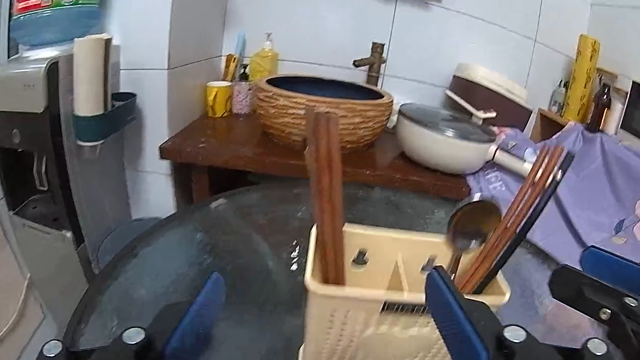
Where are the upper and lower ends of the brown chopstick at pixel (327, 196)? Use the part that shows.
(320, 107) and (334, 285)
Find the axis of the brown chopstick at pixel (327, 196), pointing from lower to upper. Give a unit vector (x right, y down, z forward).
[-0.08, -0.97, -0.22]
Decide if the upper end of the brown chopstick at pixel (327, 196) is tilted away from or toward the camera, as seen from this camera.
toward
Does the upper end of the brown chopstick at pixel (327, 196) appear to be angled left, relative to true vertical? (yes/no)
yes
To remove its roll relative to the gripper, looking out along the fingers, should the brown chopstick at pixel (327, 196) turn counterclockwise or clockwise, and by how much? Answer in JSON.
{"turn": "clockwise", "degrees": 5}
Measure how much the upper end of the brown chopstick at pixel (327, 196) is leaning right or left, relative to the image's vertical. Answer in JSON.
{"direction": "left", "degrees": 4}
